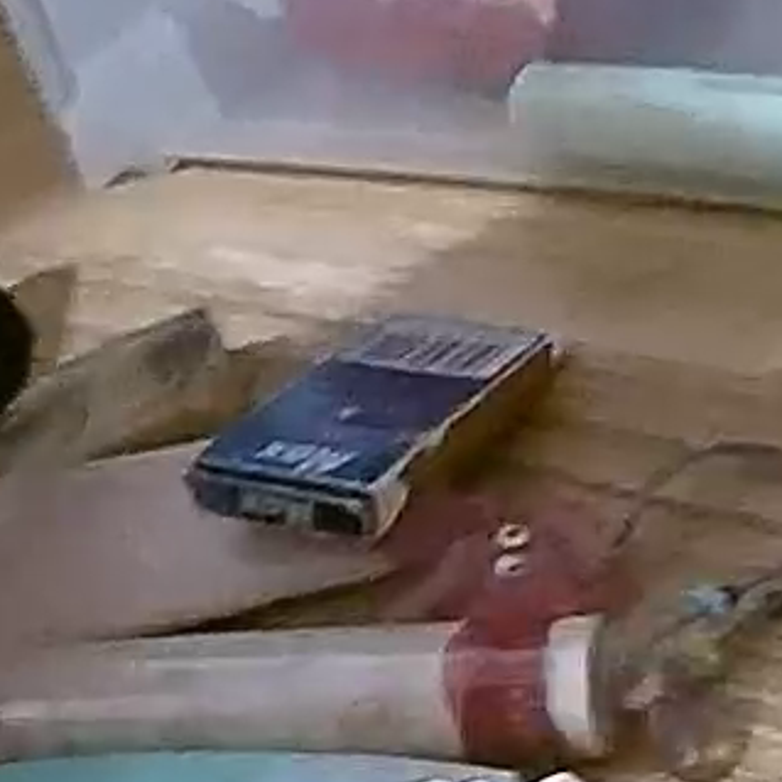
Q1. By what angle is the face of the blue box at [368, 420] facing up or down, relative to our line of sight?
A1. 62 degrees up

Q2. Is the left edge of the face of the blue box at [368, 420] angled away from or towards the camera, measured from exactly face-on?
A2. away

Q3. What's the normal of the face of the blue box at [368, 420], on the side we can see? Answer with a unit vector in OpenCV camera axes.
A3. (-0.14, -0.88, -0.45)

